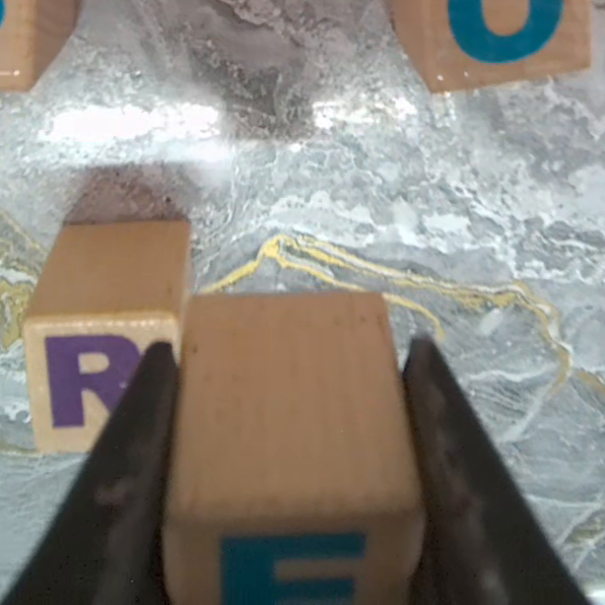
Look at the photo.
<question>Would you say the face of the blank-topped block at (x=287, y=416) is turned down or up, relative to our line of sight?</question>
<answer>Up.</answer>
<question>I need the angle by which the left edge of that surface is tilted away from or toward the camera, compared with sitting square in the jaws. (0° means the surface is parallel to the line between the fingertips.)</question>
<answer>2 degrees toward.</answer>
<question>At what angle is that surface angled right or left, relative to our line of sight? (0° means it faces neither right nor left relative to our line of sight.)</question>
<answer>2 degrees right.</answer>
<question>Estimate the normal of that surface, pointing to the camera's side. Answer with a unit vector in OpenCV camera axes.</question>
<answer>(0.04, -0.74, -0.67)</answer>
